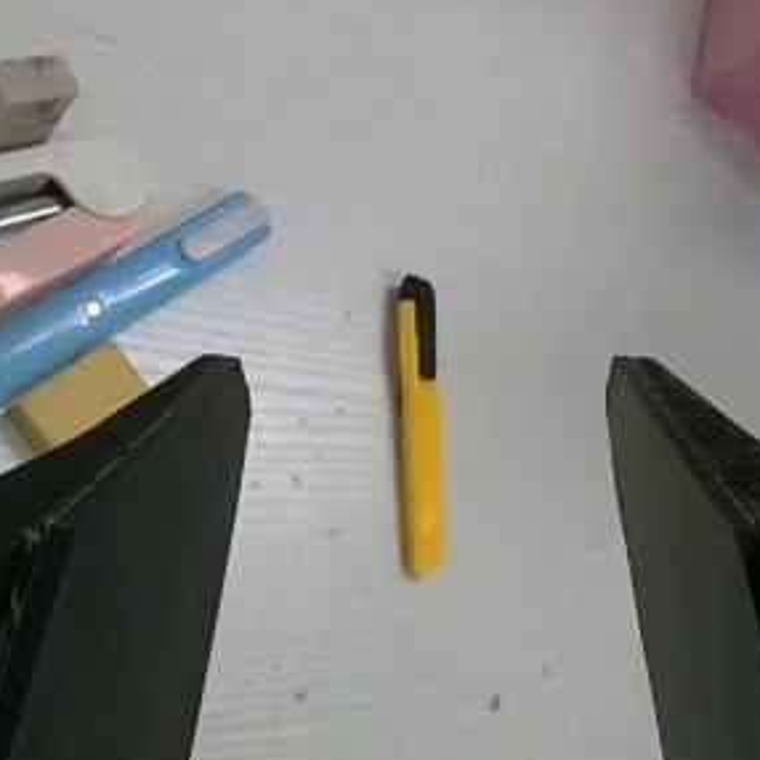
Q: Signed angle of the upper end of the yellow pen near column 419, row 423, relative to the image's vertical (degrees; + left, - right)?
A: 3
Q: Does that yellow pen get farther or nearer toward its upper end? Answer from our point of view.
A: farther
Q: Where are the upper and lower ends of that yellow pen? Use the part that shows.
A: column 412, row 277 and column 426, row 575
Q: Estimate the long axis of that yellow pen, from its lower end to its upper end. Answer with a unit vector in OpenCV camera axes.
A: (-0.04, -0.97, 0.23)
